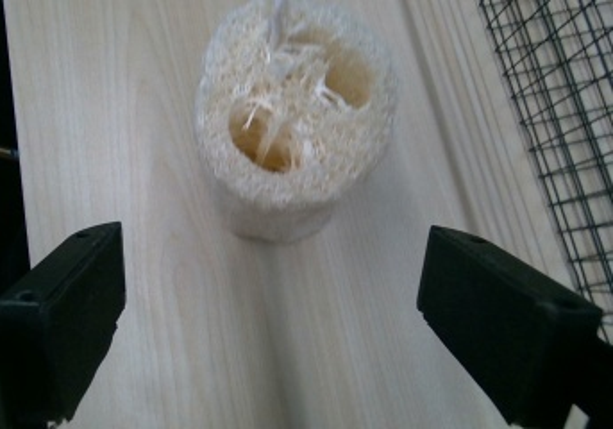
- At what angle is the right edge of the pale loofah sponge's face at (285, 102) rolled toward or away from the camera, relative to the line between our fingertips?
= Away by 3 deg.
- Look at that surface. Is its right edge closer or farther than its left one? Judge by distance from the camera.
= Farther.
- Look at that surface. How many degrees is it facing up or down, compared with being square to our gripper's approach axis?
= Up by 19 deg.
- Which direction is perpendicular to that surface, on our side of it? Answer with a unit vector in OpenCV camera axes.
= (0.25, -0.01, -0.97)
